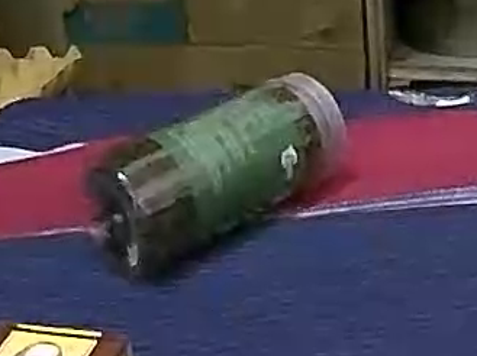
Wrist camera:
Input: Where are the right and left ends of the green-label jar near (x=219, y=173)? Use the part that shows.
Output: (x=340, y=109) and (x=101, y=239)
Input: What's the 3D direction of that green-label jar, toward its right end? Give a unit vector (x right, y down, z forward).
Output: [0.73, -0.39, 0.57]
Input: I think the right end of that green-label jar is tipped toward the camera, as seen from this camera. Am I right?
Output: nope
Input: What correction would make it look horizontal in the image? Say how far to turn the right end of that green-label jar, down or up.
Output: turn it down by 29°
